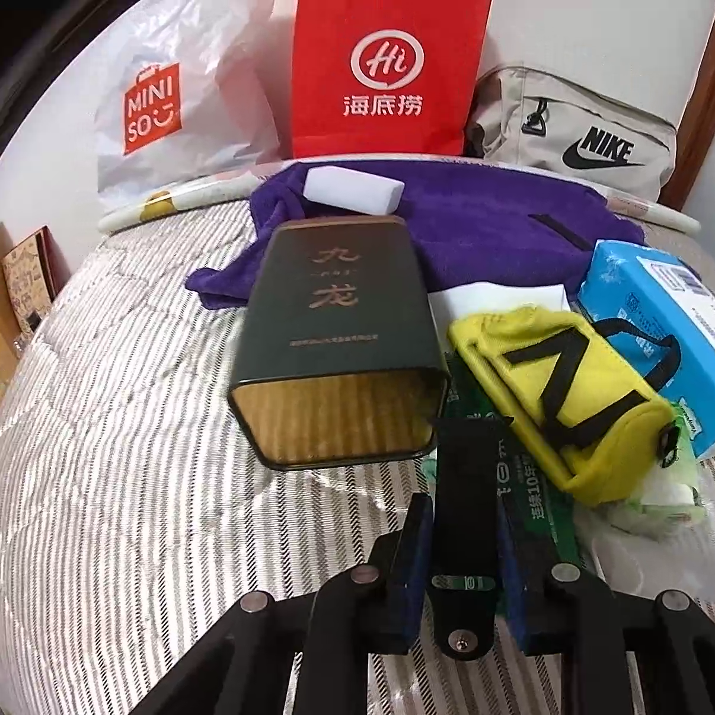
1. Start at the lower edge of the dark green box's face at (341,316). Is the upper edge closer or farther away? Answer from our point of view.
Farther away
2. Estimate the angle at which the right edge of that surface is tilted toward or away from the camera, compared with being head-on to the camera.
Toward by 6°
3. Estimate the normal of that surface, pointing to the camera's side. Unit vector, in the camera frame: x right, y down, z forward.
x=-0.05, y=-0.69, z=-0.73
